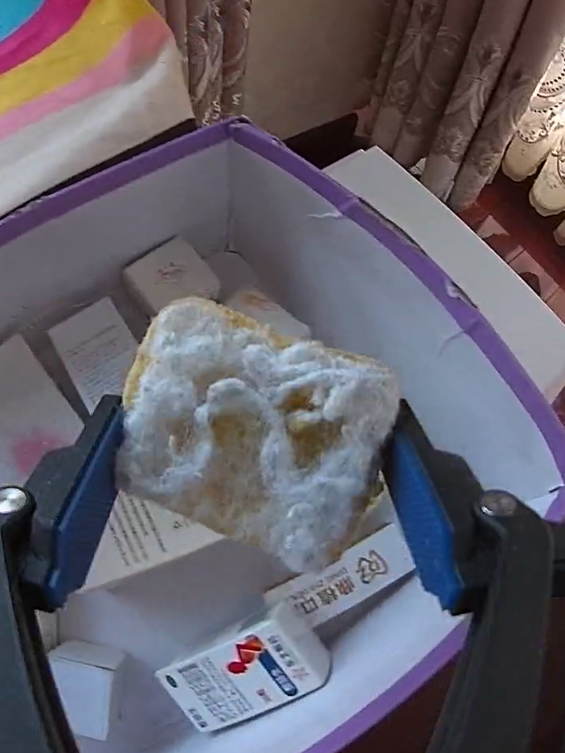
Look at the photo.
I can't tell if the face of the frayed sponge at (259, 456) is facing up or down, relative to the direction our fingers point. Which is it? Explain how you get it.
Normal (right, down, forward): [0.00, -0.22, -0.98]
Fingers: [-0.05, -0.45, 0.89]
Result: up
